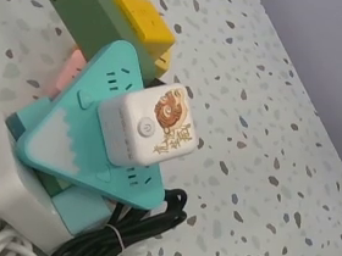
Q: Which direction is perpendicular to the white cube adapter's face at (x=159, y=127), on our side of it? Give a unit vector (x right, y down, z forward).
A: x=0.49, y=-0.07, z=-0.87
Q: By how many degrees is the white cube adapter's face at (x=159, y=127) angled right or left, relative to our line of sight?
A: right by 28°
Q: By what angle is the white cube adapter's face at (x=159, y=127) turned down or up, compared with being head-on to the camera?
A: up by 5°
